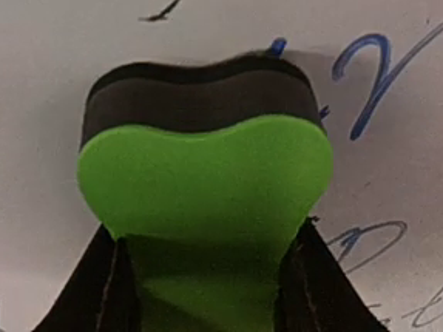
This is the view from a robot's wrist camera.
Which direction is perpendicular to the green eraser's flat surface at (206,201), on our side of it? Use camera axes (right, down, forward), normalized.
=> [0.06, 0.63, -0.77]
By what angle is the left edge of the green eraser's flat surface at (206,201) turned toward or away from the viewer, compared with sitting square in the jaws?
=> 1° toward
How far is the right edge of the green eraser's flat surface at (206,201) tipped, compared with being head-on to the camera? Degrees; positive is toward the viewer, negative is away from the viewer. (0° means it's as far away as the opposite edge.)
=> -3
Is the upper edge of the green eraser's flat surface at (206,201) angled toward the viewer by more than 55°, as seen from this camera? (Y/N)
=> N
